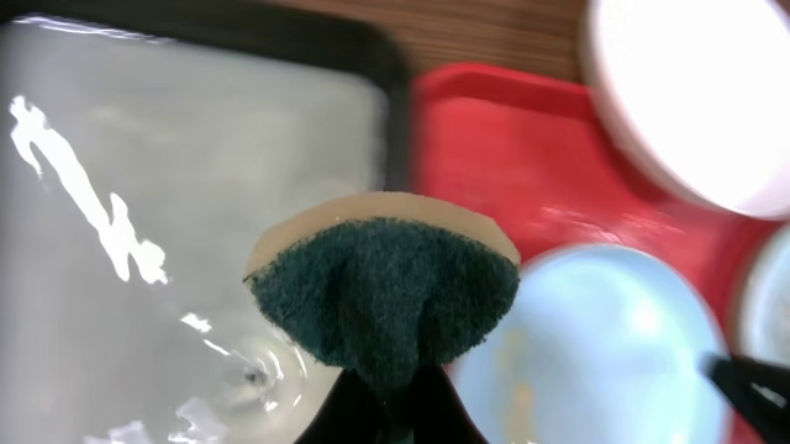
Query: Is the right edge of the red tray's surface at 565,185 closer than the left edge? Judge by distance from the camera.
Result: no
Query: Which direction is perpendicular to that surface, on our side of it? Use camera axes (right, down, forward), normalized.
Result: (0.27, -0.02, -0.96)
